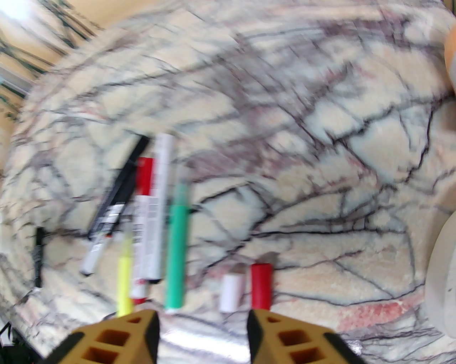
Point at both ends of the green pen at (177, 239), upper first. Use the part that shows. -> (183, 164) and (173, 311)
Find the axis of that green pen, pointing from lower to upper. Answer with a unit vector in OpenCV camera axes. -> [0.04, -0.96, 0.26]
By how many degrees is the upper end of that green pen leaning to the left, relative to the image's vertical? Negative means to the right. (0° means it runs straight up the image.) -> -4
